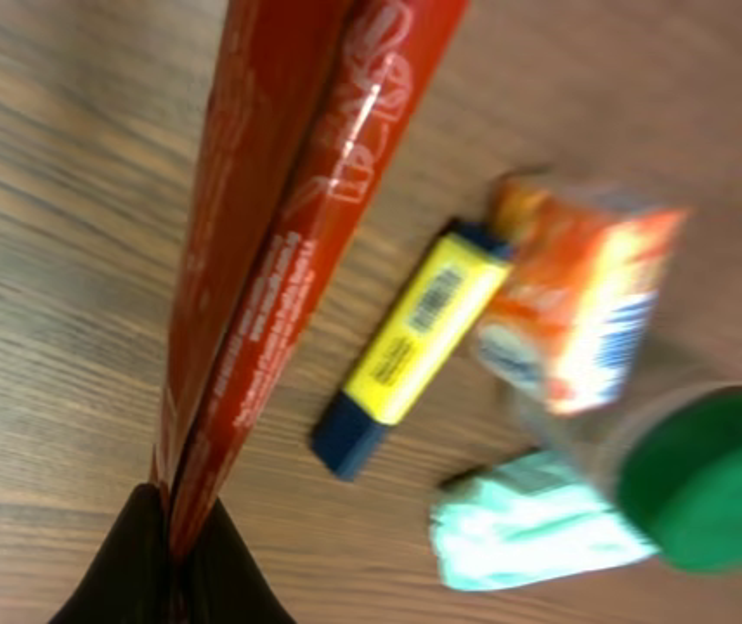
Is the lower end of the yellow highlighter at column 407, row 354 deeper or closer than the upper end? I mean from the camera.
deeper
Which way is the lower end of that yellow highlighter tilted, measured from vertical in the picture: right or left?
left
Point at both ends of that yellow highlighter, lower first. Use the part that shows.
column 326, row 468 and column 492, row 232
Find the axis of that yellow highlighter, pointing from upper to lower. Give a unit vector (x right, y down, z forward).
(-0.51, 0.83, 0.23)
